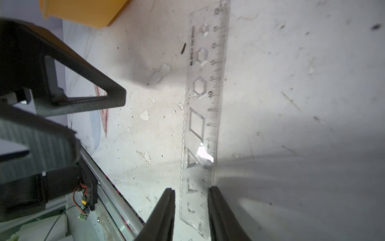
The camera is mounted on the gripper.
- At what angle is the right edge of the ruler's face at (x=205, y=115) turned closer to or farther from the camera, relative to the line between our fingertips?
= 39° closer
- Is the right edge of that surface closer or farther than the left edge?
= closer
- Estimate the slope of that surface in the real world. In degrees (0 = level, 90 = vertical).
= 0°
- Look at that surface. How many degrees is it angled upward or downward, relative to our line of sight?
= 3° down
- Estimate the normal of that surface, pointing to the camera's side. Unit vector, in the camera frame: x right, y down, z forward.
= [-0.63, 0.08, -0.78]
